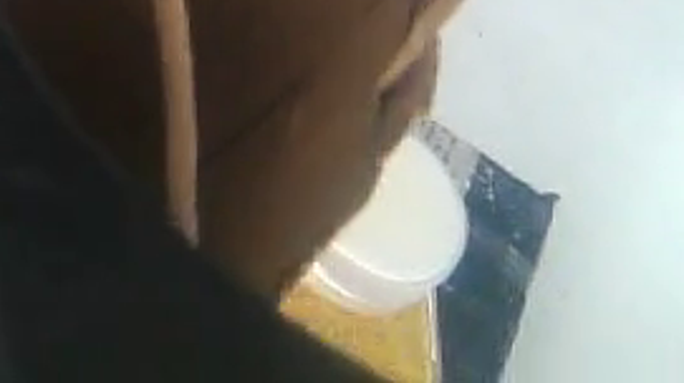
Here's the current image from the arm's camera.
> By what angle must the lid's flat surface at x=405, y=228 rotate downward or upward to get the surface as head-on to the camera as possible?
turn it down by 20°
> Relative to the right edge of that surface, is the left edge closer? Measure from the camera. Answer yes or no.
yes
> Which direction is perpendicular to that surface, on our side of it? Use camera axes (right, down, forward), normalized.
(0.40, -0.32, -0.86)
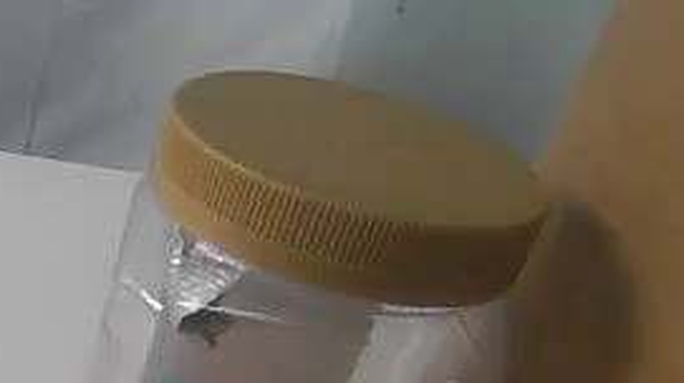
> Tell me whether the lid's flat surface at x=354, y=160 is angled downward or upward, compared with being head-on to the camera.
up
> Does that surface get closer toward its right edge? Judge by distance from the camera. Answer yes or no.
no
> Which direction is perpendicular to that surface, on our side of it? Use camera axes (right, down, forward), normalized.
(0.32, -0.89, -0.32)
